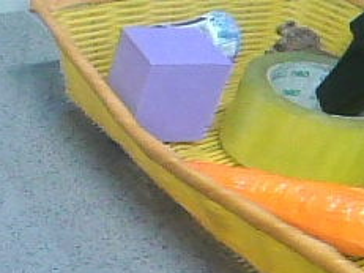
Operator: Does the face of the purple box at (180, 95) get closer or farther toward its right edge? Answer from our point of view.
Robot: farther
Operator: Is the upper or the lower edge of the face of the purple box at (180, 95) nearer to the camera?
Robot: upper
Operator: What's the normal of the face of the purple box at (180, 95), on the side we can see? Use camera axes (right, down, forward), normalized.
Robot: x=0.40, y=0.55, z=-0.73
